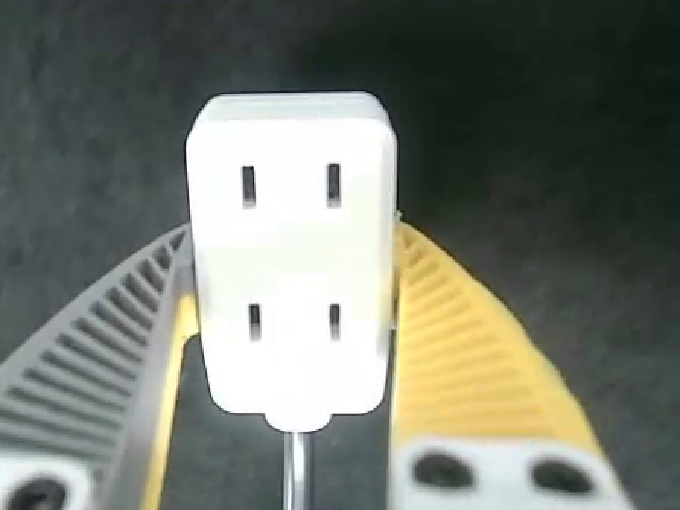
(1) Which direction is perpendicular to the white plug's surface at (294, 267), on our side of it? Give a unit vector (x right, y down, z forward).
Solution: (0.01, 0.48, -0.87)
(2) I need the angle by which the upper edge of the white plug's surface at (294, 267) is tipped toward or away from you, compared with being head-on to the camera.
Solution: toward by 30°
